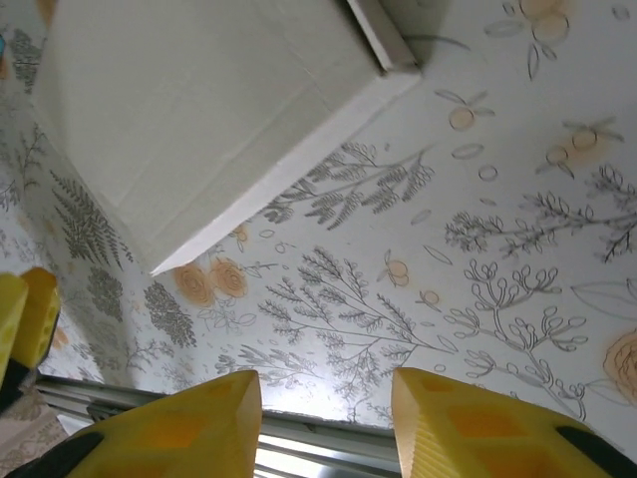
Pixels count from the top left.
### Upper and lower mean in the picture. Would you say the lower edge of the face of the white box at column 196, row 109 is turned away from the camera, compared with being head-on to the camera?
yes

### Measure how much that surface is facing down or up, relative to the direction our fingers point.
0 degrees

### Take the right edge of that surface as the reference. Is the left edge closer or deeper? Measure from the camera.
deeper

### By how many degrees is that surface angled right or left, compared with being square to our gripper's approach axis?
left by 30 degrees

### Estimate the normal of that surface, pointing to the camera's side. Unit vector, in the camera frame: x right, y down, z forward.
x=-0.50, y=0.37, z=-0.78

